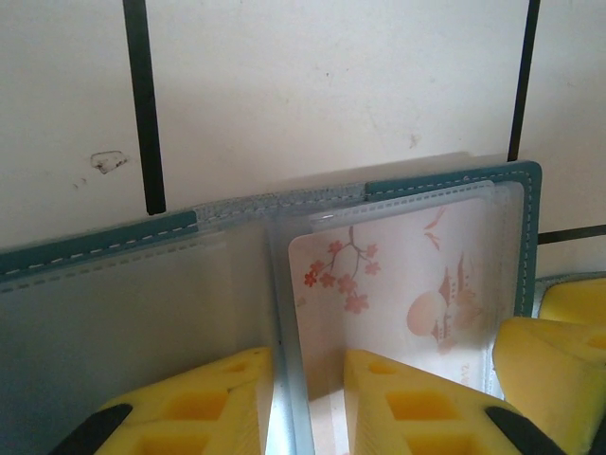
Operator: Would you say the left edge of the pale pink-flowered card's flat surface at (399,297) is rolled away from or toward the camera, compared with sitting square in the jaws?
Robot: toward the camera
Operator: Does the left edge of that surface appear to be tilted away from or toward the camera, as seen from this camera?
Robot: toward the camera
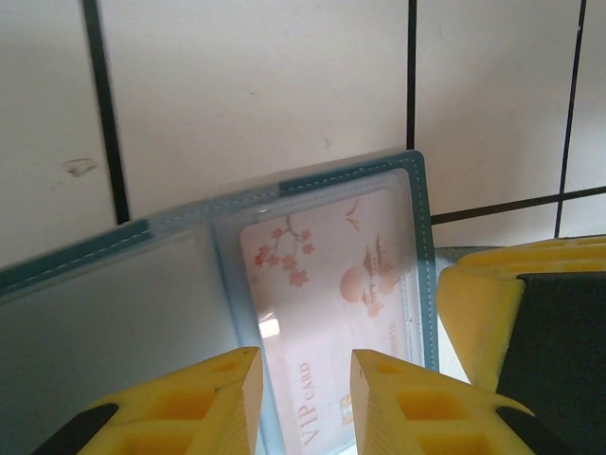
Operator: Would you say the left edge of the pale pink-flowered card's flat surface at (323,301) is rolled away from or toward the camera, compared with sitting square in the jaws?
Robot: toward the camera
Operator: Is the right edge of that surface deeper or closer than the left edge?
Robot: deeper
